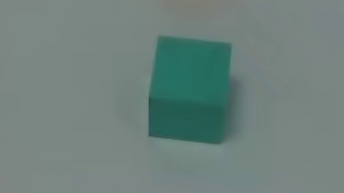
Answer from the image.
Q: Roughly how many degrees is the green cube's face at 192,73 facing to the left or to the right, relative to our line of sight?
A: 7 degrees to the right
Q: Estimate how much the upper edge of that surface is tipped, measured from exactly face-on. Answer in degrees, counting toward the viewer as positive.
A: -36
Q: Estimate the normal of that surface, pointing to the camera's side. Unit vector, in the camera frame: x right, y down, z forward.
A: (0.07, -0.56, -0.83)
